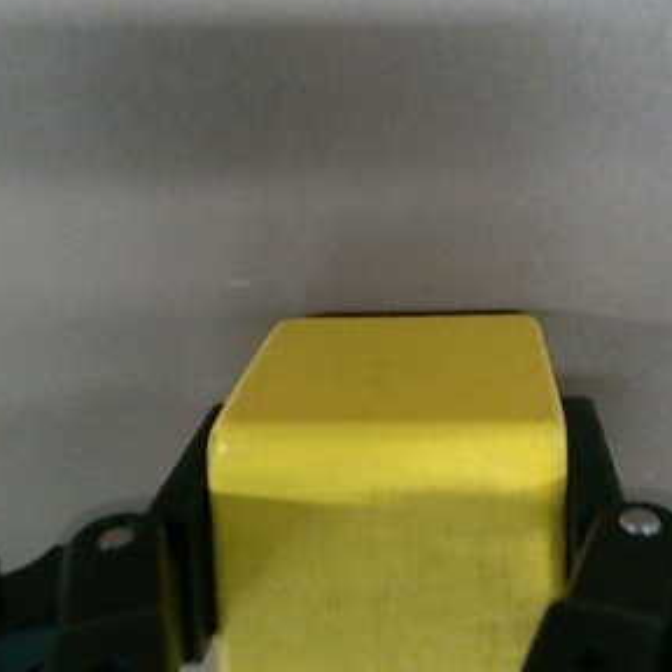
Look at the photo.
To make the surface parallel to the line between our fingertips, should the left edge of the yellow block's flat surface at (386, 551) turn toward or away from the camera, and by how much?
Turn it 1° toward the camera.
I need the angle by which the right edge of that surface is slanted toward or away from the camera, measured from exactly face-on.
6° toward the camera.
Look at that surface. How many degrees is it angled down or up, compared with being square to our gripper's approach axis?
3° down.
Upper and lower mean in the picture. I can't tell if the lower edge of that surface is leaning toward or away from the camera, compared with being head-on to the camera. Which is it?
Away from the camera.
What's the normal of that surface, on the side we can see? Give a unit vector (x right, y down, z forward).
x=-0.14, y=0.39, z=-0.91
